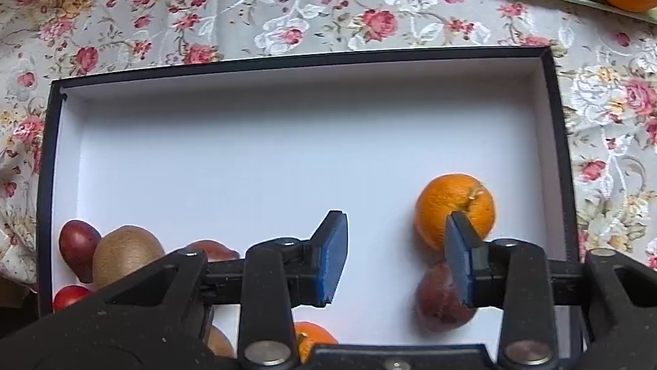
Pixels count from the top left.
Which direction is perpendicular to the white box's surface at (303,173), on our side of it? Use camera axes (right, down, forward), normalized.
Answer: x=-0.16, y=-0.15, z=-0.98
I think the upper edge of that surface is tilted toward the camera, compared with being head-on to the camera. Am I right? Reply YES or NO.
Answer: NO
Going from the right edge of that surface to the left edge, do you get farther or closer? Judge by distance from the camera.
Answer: Farther.
